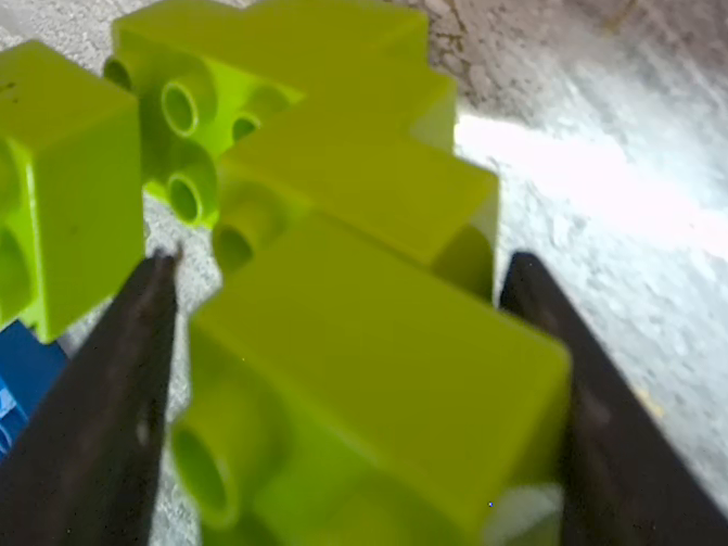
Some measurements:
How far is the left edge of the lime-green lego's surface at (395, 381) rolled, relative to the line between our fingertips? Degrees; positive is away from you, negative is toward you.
2

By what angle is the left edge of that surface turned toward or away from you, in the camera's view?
2° toward

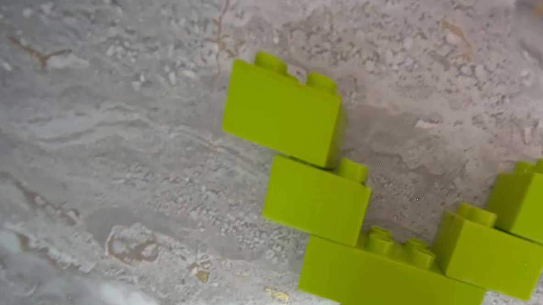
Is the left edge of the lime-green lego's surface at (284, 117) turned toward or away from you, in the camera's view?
away

